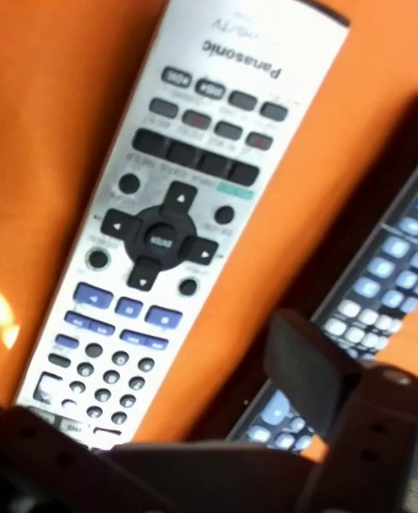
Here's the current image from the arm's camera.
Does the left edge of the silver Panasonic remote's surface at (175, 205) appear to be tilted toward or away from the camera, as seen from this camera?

Toward

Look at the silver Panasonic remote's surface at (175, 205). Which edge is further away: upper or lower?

Lower

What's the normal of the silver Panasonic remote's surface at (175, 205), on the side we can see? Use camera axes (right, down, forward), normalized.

[0.27, 0.39, -0.88]

